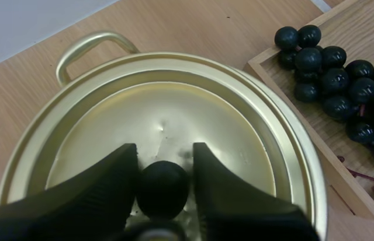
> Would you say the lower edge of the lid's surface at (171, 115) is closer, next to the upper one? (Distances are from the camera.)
yes
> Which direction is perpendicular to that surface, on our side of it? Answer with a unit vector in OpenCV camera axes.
(0.04, -0.12, -0.99)
